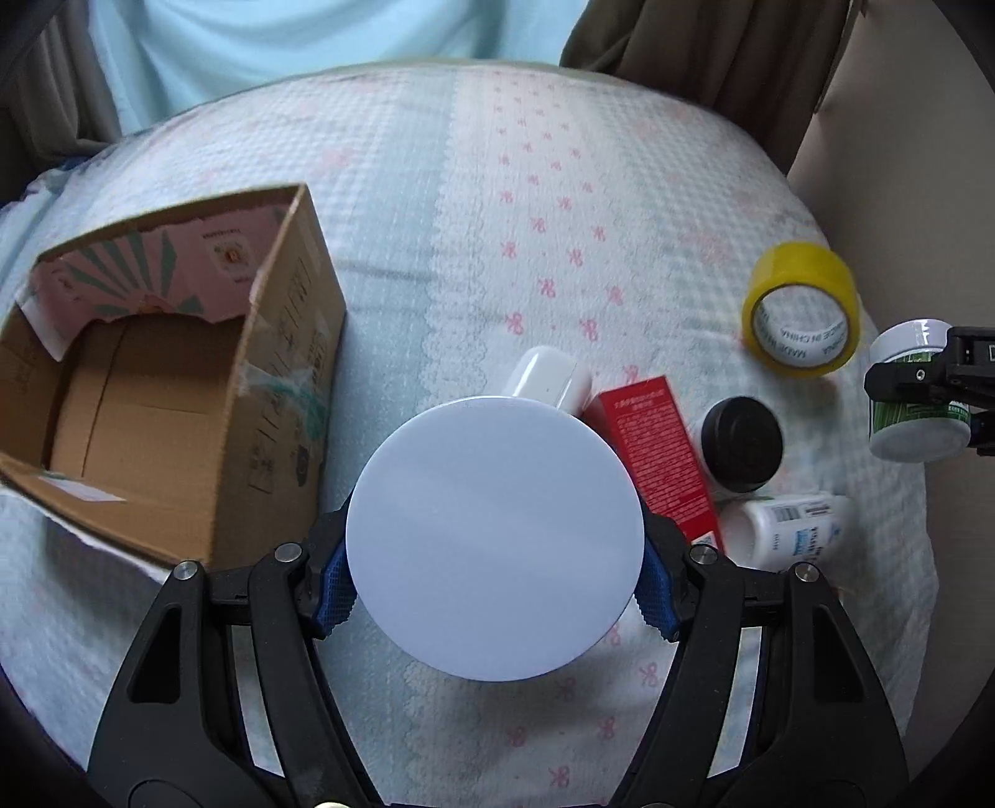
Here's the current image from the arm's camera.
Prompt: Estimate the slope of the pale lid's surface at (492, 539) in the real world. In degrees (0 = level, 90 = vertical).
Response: 8 deg.

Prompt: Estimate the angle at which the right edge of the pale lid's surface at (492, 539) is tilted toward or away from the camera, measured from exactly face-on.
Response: Toward the camera by 3 deg.

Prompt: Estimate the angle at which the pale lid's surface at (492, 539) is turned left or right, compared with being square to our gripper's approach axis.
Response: Left by 4 deg.

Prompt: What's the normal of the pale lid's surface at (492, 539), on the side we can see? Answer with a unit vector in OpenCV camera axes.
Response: x=-0.04, y=-0.30, z=-0.95

